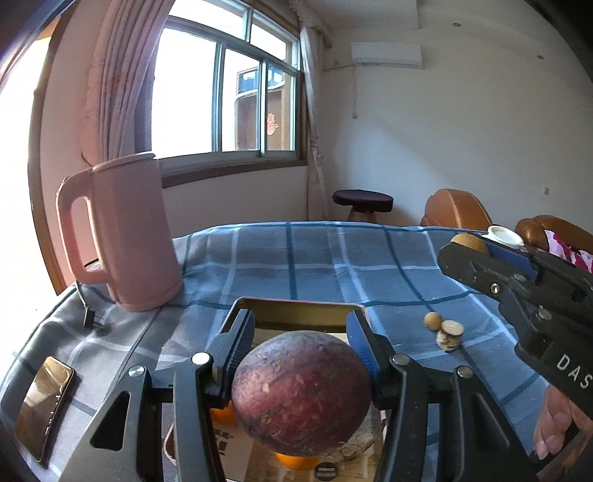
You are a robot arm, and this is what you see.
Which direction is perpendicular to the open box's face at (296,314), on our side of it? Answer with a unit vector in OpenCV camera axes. [-0.11, 0.39, -0.91]
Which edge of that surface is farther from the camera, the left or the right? Left
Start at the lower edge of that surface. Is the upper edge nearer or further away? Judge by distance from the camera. Nearer
